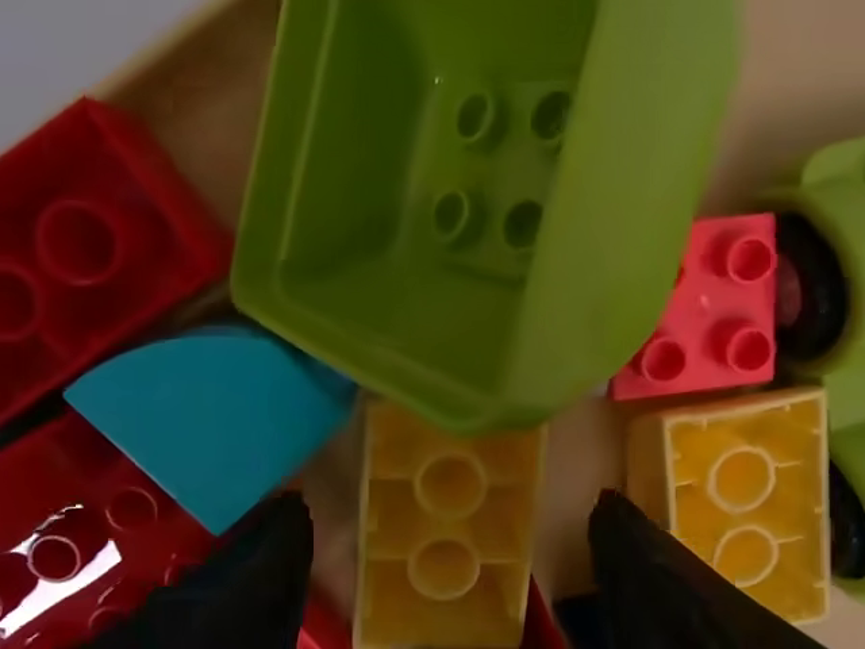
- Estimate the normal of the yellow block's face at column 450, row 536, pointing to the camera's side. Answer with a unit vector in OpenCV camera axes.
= (0.01, 0.09, -1.00)
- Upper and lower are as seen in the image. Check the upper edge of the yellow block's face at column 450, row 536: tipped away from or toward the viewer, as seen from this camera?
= Toward the viewer.
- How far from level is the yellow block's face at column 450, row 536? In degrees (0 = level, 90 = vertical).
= 3 deg.
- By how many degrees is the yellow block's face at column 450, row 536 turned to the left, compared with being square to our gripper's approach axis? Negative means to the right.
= -2
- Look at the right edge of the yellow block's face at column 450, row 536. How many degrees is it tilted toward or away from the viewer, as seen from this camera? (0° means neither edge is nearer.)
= Away from the viewer by 3 deg.
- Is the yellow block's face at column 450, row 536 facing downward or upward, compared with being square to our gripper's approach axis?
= Upward.
